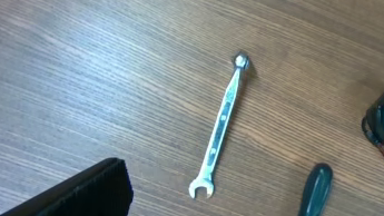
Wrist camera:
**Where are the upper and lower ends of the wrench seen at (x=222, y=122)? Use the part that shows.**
(x=244, y=52) and (x=197, y=199)

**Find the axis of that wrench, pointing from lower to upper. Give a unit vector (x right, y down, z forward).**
x=0.31, y=-0.95, z=0.09

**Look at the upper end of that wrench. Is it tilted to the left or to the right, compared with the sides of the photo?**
to the right

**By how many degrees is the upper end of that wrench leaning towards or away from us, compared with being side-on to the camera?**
away from us by 5°

